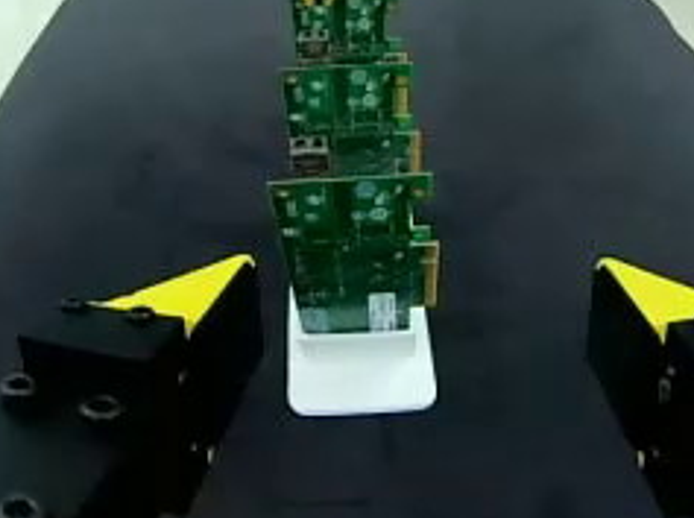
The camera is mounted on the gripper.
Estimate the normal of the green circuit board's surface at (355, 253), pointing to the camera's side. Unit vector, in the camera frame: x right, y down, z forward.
(0.05, 0.78, -0.62)
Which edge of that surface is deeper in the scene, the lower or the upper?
The lower edge.
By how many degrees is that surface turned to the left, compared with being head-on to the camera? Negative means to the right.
-6
